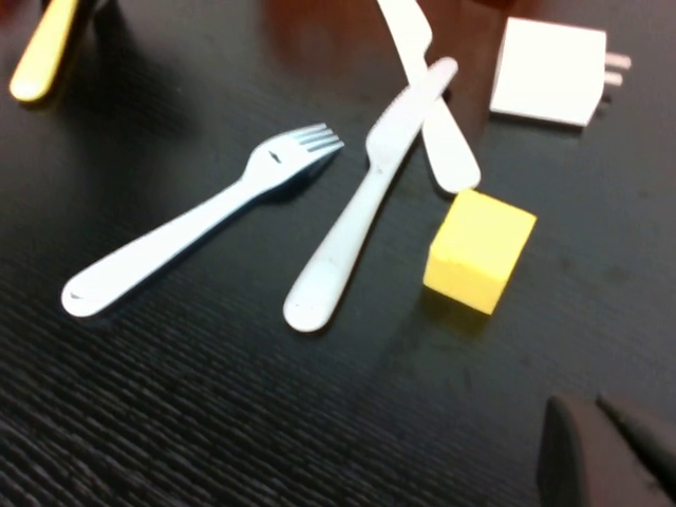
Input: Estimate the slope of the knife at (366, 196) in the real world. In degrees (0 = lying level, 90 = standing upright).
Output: 0 degrees.
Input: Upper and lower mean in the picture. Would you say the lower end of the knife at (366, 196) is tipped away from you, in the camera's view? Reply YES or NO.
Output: NO
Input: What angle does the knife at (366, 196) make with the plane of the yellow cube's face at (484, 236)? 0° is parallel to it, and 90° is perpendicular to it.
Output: 3 degrees.
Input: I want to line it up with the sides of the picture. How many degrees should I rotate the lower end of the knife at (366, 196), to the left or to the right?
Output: Turn it 26 degrees right.
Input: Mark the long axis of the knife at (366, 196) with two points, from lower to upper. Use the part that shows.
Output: (299, 331) and (437, 51)
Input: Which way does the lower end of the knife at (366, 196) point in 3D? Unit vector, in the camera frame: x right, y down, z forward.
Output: [-0.40, 0.81, -0.43]
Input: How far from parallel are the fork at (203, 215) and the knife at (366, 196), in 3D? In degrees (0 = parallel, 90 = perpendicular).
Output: 27 degrees.
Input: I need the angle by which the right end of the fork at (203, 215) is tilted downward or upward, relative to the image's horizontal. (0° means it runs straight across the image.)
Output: 35 degrees up.
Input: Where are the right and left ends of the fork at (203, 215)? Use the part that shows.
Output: (330, 124) and (67, 312)
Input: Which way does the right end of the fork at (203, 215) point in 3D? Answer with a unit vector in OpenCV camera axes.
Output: [0.76, -0.60, 0.24]
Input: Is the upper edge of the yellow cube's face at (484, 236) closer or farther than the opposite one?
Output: Farther.
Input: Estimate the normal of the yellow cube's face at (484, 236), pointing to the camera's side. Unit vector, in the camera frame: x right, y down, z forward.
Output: [-0.03, -0.43, -0.90]
